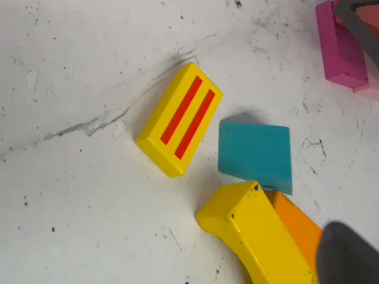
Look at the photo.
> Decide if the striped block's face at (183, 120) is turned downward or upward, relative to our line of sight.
up
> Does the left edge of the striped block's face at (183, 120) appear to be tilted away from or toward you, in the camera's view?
toward
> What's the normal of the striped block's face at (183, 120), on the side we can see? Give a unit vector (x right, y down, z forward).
x=0.58, y=-0.17, z=-0.80
